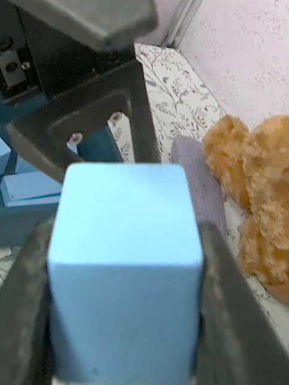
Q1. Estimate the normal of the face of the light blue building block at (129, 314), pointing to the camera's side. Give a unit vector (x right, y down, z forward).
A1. x=0.07, y=0.57, z=-0.82

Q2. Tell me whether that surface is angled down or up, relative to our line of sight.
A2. Down

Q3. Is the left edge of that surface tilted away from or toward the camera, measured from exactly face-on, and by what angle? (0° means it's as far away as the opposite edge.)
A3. 3 degrees toward

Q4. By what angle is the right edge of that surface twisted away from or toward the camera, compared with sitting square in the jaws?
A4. 2 degrees away

